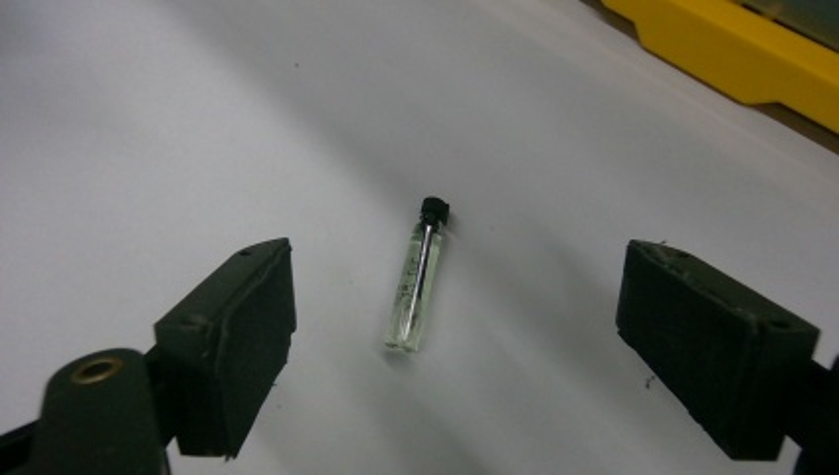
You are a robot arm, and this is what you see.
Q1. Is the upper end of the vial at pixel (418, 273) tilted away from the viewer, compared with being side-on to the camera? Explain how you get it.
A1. Ends: upper (436, 198); lower (400, 350)
Axis, lower to upper (right, down, forward): (0.22, -0.89, 0.39)
Result: Yes

